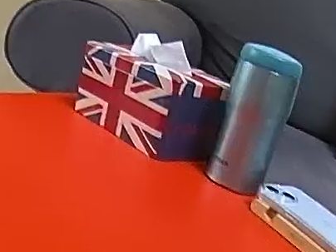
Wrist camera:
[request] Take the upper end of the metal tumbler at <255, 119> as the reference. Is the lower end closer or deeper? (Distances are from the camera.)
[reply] Deeper
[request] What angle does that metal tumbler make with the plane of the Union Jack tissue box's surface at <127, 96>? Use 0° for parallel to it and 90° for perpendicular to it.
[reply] 1°
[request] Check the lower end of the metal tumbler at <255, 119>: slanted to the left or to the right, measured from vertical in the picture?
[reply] To the left
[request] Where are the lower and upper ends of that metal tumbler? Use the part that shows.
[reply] <231, 189> and <277, 49>
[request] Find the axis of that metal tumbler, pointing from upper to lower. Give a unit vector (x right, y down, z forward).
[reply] (-0.27, 0.93, 0.23)
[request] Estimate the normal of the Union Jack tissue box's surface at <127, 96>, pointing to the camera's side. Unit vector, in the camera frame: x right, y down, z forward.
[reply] (-0.71, 0.00, -0.70)
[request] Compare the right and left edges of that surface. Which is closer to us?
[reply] The right edge
